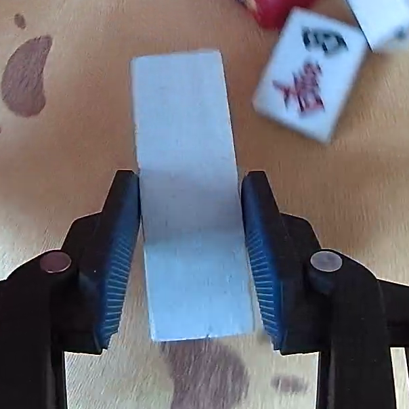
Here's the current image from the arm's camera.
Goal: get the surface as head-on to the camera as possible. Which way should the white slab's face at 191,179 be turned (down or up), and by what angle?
turn it down by 7°
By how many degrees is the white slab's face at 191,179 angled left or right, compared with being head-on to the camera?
left by 3°
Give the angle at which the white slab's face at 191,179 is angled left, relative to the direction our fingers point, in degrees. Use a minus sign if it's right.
4
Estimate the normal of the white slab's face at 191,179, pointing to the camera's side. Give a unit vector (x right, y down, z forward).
x=-0.02, y=-0.06, z=-1.00
